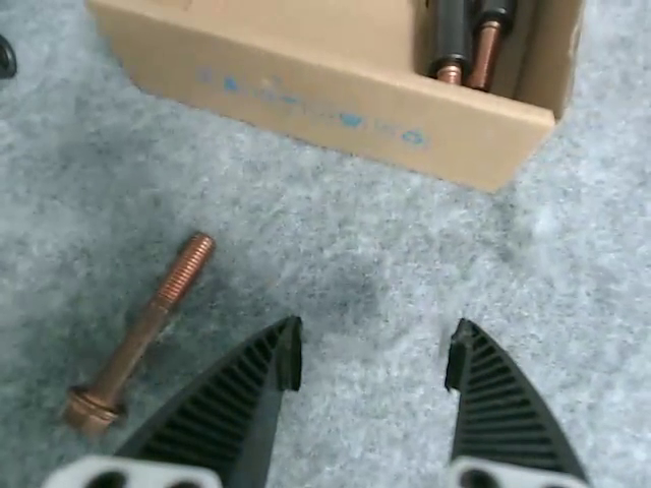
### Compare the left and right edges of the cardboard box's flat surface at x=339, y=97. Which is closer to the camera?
Right

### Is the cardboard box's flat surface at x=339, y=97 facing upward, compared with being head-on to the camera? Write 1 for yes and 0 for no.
0

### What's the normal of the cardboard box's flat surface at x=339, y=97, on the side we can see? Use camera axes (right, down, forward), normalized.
x=-0.30, y=0.91, z=-0.29

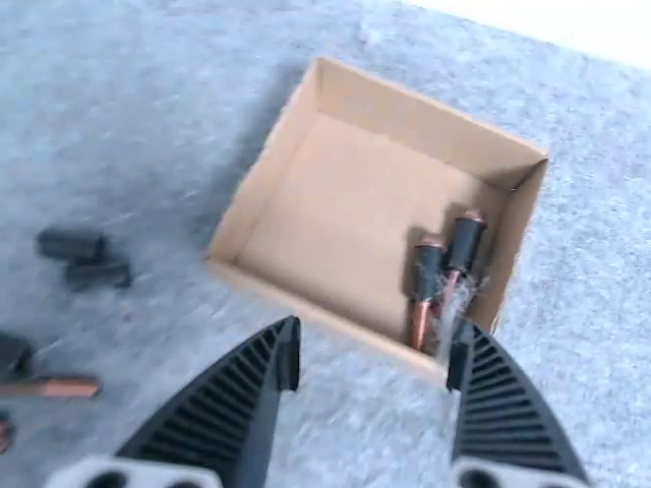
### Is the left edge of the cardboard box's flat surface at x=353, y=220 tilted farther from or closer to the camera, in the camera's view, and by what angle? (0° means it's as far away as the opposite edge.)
Closer by 7 degrees

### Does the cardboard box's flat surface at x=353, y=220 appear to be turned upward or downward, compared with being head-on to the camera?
Up

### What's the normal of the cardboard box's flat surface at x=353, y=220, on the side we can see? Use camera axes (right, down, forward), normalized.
x=0.05, y=-0.31, z=-0.95

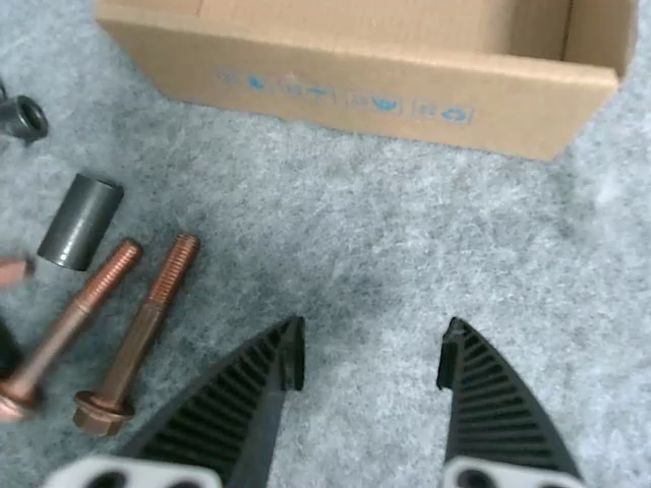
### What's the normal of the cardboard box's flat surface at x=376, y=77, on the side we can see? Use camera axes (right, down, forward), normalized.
x=-0.22, y=0.96, z=-0.18

